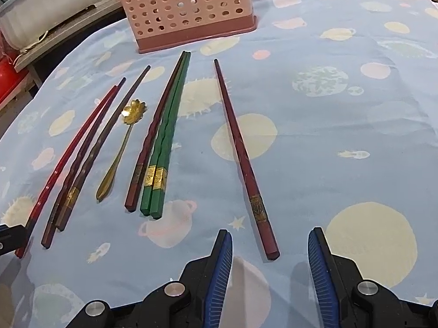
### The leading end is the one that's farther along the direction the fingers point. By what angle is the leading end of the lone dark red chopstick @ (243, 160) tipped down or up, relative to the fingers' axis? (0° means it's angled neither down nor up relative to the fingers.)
33 degrees up

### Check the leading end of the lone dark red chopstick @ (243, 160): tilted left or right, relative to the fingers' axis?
left

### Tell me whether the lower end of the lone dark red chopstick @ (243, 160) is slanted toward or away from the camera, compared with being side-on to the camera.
toward

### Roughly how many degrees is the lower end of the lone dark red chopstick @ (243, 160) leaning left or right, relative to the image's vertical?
16 degrees right

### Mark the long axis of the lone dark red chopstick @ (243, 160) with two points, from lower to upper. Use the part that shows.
(274, 260) and (215, 59)

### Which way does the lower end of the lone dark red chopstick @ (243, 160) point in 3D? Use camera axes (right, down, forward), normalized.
x=0.14, y=0.69, z=-0.71

